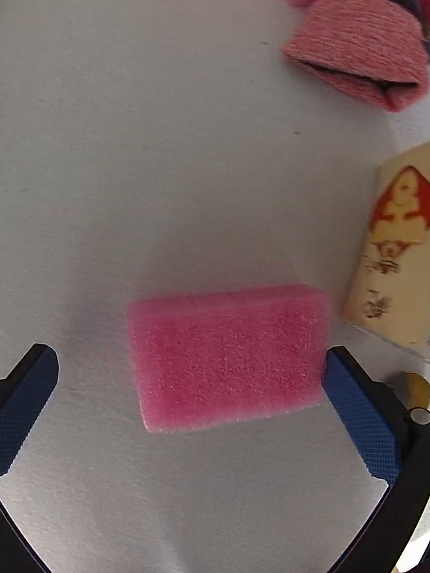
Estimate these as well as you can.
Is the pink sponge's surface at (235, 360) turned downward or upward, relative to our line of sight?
Down
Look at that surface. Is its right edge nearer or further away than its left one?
Further away
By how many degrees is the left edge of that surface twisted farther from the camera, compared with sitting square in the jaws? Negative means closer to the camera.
-4
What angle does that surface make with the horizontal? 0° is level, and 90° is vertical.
1°
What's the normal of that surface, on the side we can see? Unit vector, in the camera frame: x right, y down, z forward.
[0.18, 0.11, -0.98]
